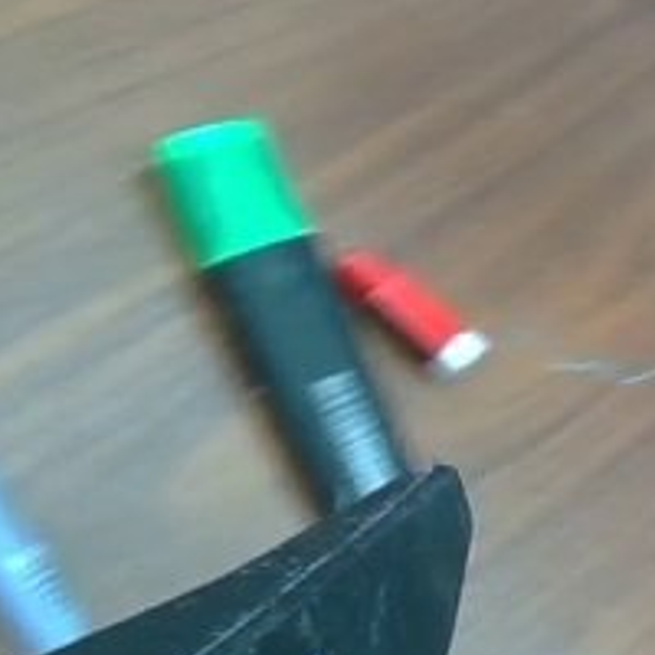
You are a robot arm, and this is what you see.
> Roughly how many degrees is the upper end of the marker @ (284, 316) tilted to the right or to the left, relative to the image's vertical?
to the left by 25°
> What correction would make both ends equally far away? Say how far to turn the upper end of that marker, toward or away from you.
turn it toward me by 8°
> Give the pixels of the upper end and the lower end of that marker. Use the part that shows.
(197, 127) and (367, 497)
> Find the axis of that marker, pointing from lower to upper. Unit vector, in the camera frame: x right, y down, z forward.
(-0.39, -0.91, 0.11)
